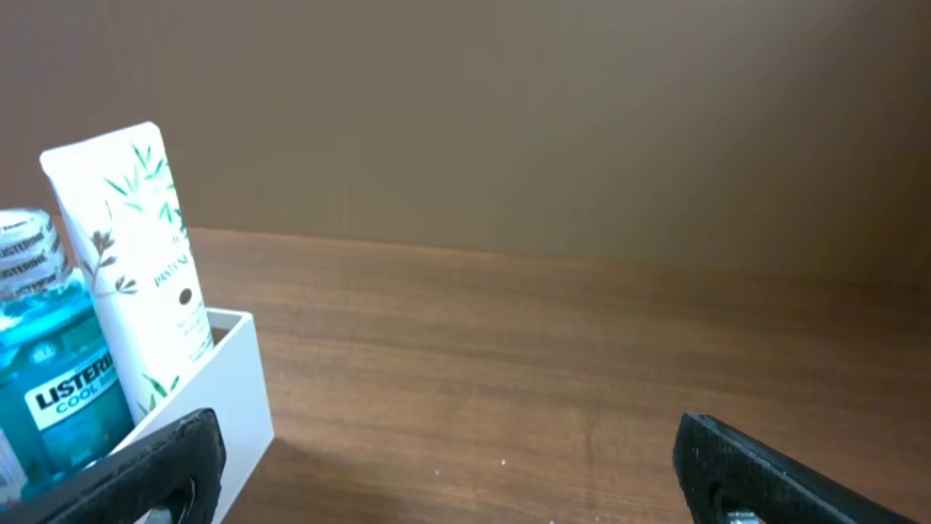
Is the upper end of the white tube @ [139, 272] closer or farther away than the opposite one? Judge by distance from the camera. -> closer
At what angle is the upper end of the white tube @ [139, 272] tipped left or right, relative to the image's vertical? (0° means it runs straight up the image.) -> 16° left
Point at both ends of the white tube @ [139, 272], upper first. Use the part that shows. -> [97, 125] and [178, 409]
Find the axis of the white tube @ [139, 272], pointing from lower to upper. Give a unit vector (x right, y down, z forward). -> [-0.03, -0.94, -0.34]
